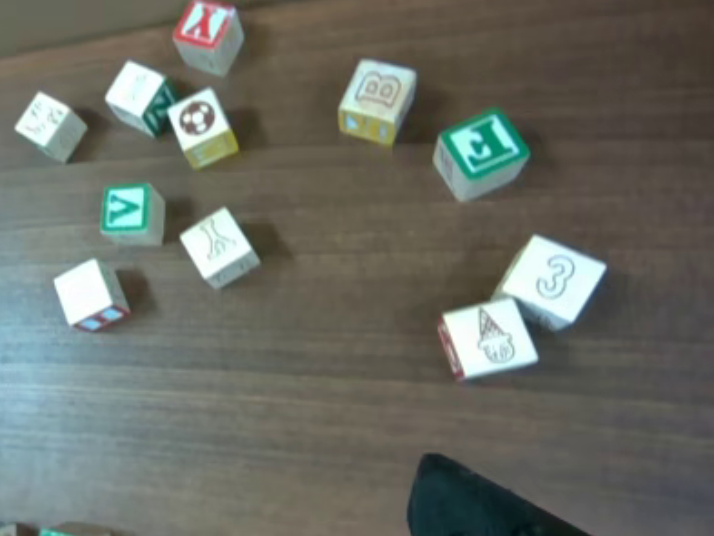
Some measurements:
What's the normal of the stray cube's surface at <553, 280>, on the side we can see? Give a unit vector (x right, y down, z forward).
(-0.01, -0.20, -0.98)
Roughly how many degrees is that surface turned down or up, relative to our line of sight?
Up by 11°
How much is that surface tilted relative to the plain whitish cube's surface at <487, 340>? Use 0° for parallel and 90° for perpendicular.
2°
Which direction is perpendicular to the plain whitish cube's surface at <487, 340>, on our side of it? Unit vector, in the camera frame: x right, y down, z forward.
(0.00, -0.22, -0.97)
